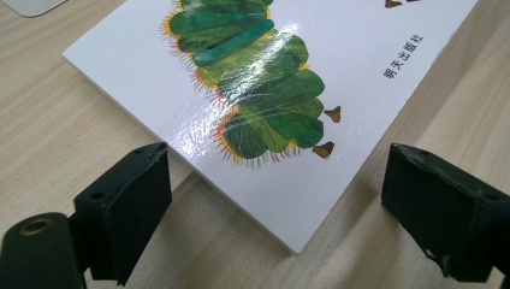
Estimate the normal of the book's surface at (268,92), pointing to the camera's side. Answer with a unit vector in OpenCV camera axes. x=-0.03, y=-0.36, z=-0.93
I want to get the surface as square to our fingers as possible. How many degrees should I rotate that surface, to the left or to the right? turn it right by 2°
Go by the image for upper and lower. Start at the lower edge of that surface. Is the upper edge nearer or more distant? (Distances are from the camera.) more distant
